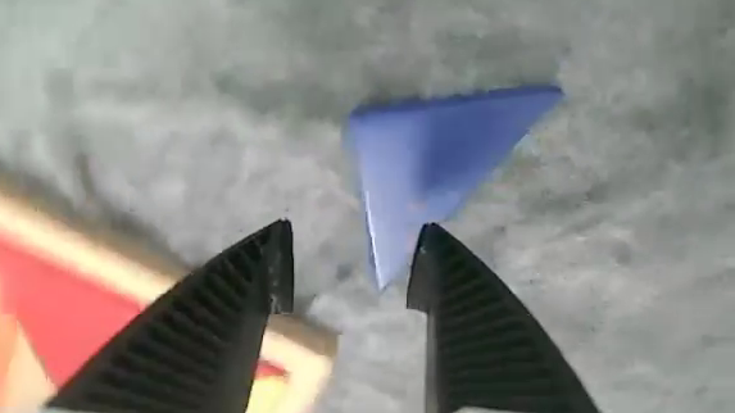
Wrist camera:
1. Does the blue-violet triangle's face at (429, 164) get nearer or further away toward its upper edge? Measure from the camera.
Nearer.
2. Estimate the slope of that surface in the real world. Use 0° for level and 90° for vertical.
2°.
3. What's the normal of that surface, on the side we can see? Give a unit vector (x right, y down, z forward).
[-0.10, 0.41, -0.91]
